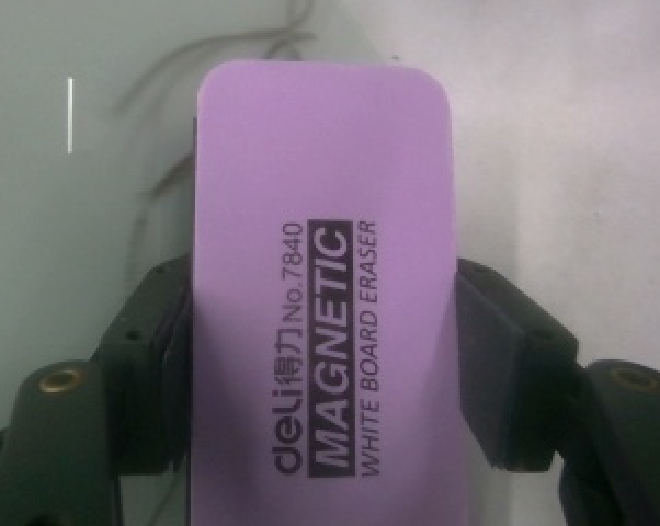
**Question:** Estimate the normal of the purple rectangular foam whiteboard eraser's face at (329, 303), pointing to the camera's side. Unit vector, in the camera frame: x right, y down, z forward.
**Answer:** [0.20, -0.15, -0.97]

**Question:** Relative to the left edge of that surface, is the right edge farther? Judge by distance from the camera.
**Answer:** yep

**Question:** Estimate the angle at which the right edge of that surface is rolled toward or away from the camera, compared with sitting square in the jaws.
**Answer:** 5 deg away from the camera

